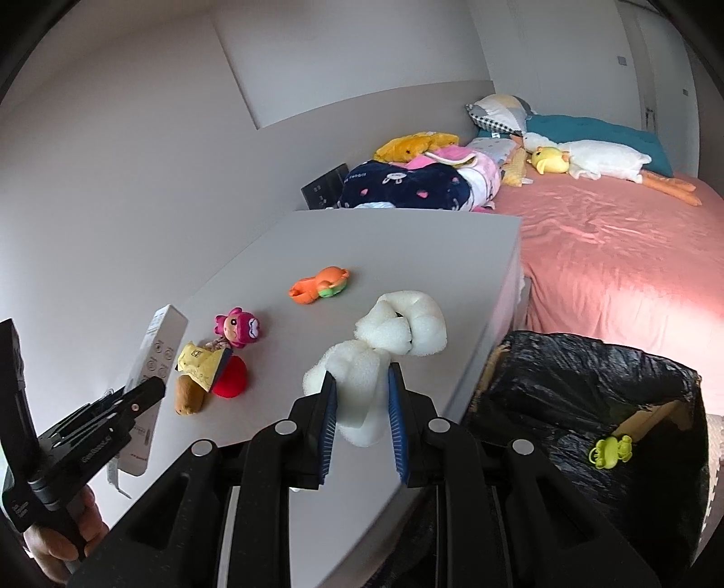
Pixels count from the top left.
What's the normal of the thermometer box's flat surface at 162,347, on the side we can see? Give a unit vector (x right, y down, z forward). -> [0.89, -0.29, -0.34]
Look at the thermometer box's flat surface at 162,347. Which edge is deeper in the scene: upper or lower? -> Upper
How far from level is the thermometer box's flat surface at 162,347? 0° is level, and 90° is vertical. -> 81 degrees
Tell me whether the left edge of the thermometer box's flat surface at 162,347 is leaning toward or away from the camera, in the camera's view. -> Toward
